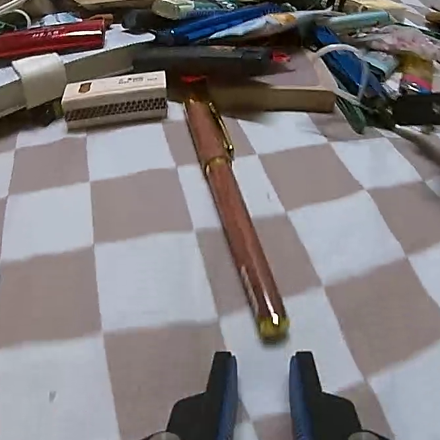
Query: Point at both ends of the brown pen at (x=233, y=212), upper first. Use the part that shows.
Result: (x=191, y=83) and (x=277, y=340)
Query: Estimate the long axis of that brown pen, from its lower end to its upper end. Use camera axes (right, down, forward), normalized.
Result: x=-0.22, y=-0.72, z=0.66
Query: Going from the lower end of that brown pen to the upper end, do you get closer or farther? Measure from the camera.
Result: farther
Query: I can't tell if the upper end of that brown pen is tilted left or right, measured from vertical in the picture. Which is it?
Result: left
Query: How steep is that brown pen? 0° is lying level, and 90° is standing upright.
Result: 0 degrees
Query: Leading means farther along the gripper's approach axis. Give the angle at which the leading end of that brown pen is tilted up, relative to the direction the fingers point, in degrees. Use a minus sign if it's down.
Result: 39
